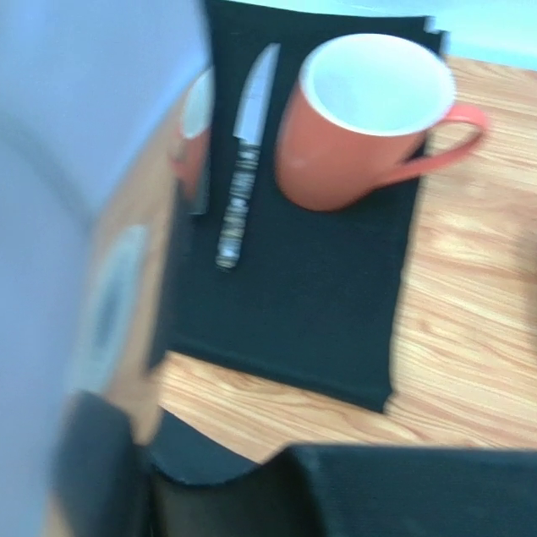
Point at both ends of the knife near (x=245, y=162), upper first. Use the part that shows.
(x=265, y=43) and (x=226, y=270)
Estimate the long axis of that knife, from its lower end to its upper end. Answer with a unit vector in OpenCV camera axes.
[0.10, -0.85, 0.51]
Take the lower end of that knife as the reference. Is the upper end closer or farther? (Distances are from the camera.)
Farther.
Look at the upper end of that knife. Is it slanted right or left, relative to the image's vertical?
Right.
